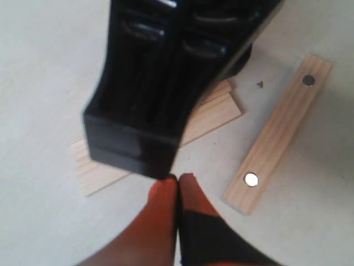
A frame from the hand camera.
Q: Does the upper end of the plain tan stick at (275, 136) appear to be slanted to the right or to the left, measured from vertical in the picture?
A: Right.
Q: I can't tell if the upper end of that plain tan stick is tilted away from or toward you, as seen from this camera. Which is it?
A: Away.
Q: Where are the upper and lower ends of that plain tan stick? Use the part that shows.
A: (320, 58) and (235, 207)
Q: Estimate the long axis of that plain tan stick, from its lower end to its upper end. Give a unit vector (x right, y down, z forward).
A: (0.54, -0.82, 0.19)
